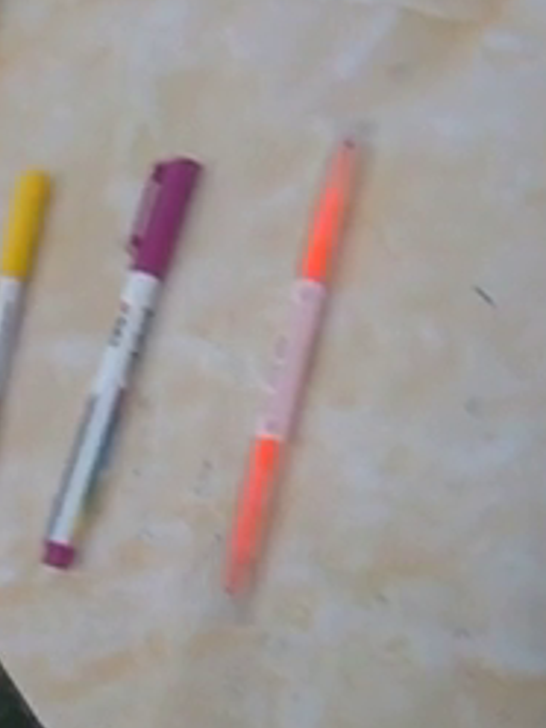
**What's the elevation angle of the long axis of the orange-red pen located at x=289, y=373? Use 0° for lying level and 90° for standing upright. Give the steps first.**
Ends: upper x=350, y=138; lower x=230, y=591
Axis, lower to upper (right, down, forward): [0.23, -0.93, 0.29]
Up: [-0.46, -0.37, -0.81]
Result: 0°.

